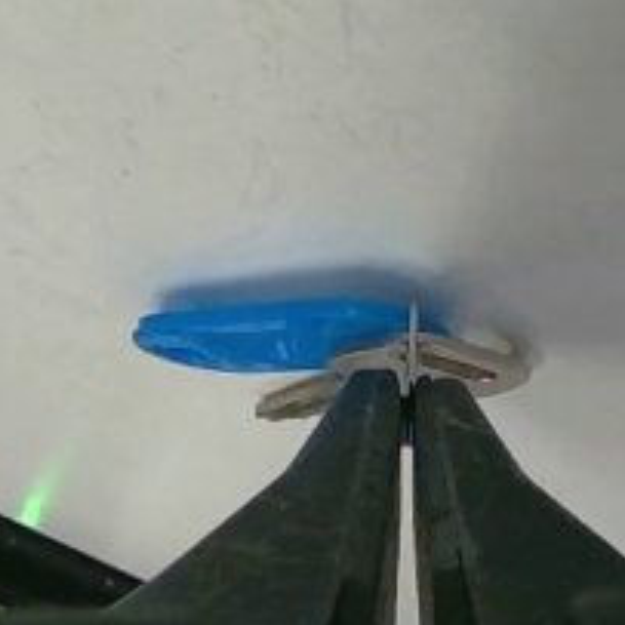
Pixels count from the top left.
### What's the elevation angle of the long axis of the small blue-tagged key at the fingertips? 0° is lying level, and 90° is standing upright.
2°

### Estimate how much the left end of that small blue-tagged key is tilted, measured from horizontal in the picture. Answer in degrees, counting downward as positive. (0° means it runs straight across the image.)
4

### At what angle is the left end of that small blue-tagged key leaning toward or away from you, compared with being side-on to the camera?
35° away

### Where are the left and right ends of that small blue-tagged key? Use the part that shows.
column 134, row 344 and column 409, row 324

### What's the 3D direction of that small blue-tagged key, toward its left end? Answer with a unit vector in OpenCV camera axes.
[-0.84, 0.07, 0.54]

